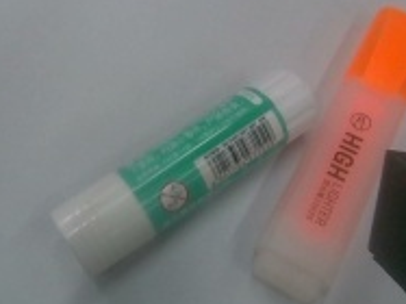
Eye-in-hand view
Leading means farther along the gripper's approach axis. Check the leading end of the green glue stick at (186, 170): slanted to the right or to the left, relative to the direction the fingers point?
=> Right.
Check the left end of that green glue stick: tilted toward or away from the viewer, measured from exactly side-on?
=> Toward.
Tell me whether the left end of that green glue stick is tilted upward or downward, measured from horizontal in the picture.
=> Down.
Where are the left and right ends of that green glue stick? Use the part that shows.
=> (71, 249) and (307, 87)
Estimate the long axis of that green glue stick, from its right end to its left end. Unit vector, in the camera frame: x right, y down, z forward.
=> [-0.78, 0.54, -0.32]
